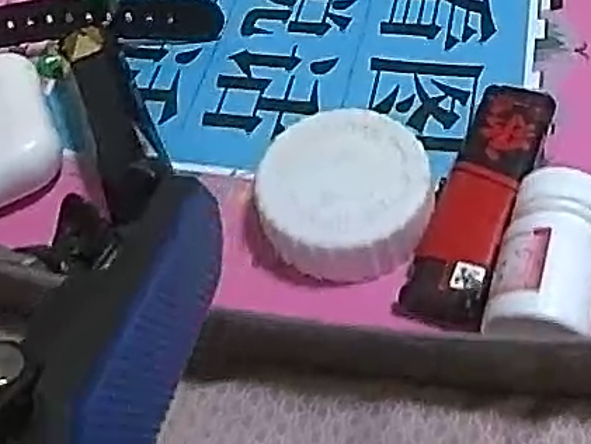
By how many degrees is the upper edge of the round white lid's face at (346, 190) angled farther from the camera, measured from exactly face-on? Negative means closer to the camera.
36
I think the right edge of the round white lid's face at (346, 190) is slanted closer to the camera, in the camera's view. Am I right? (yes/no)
yes
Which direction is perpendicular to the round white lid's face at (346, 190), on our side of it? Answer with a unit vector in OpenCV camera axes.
[-0.17, -0.56, -0.81]
